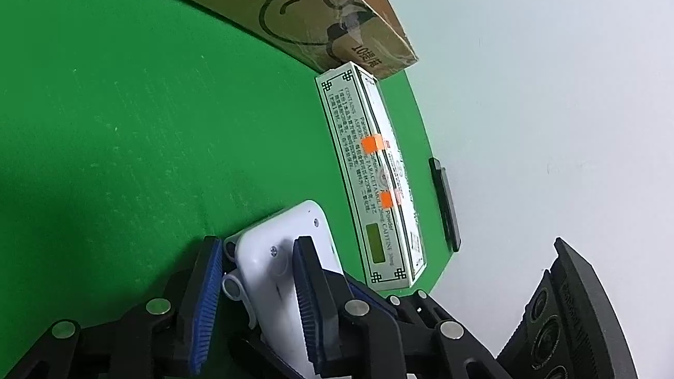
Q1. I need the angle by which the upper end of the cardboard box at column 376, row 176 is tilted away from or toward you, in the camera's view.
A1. Away by 4°

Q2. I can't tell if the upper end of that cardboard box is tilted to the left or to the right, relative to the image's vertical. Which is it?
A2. Left

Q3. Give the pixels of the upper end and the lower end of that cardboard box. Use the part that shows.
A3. column 340, row 65 and column 401, row 289

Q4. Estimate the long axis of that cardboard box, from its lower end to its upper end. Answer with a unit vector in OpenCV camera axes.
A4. (-0.25, -0.97, 0.06)

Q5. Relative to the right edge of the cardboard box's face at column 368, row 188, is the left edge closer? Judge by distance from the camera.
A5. Nope

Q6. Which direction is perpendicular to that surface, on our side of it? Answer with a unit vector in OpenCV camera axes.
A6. (-0.49, 0.07, -0.87)

